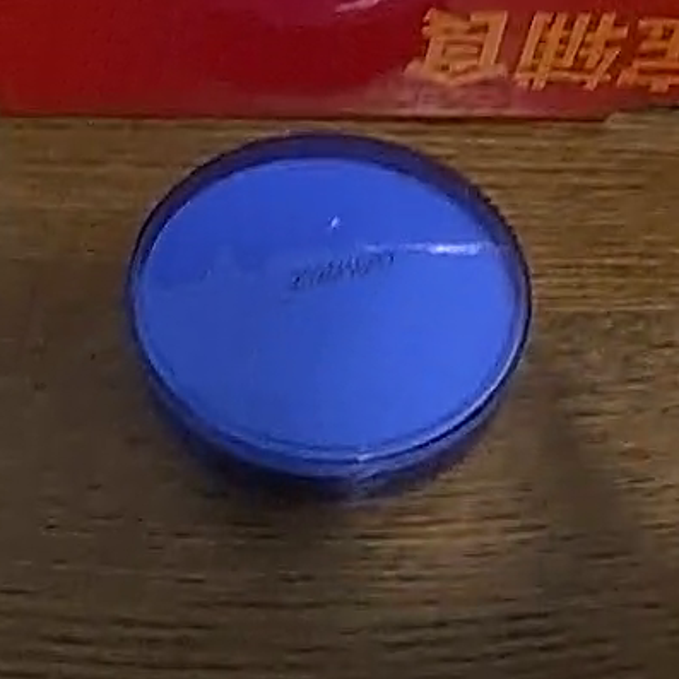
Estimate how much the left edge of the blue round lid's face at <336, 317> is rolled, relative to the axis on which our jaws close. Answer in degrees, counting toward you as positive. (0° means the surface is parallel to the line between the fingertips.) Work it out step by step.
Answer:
Normal (right, down, forward): [0.06, -0.52, -0.85]
Line between the fingertips: [1.00, 0.00, 0.04]
Result: 2
